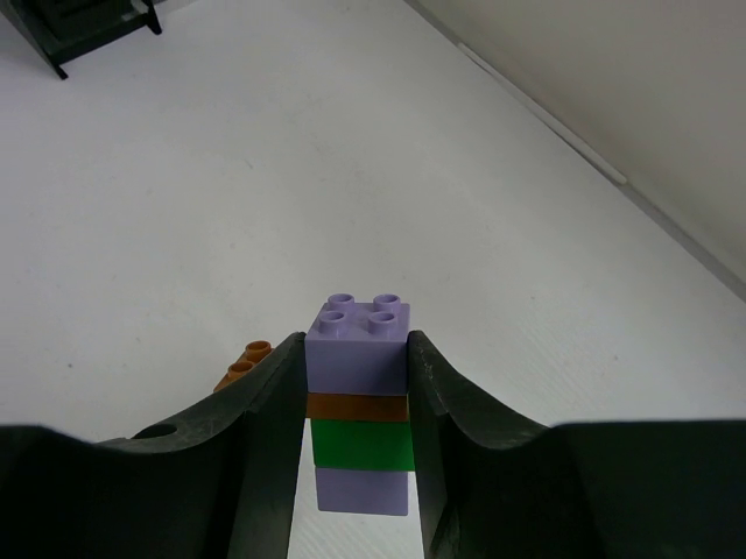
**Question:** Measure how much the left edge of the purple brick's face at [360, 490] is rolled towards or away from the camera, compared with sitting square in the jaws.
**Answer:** 5 degrees away

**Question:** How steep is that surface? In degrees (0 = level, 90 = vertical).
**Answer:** 45 degrees

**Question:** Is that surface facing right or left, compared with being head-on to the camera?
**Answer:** left

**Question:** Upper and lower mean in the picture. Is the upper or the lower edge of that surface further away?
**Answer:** lower

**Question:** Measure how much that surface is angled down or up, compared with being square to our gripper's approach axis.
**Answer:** 29 degrees up

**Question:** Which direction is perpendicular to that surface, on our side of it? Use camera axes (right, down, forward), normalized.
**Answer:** [-0.10, 0.35, -0.93]

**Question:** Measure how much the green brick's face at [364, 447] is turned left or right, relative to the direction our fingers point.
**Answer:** 5 degrees left

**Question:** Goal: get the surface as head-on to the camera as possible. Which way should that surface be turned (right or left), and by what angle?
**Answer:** turn it 7 degrees right

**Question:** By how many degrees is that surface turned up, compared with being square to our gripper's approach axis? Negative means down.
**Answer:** 30

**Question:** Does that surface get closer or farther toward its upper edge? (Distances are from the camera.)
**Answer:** closer

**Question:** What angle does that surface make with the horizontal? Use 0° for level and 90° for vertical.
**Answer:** 44 degrees

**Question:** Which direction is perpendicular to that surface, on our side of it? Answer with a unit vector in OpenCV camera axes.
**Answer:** [-0.08, 0.34, -0.94]

